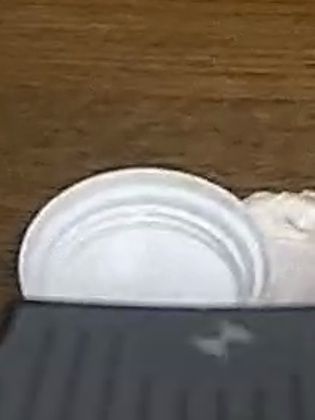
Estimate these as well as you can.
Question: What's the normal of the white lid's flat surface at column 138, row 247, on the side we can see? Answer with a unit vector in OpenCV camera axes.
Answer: [0.01, -0.63, -0.78]

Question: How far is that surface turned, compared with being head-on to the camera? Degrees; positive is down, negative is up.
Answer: -37

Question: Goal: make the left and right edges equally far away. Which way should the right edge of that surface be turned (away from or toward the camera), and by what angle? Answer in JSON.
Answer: {"turn": "none", "degrees": 0}

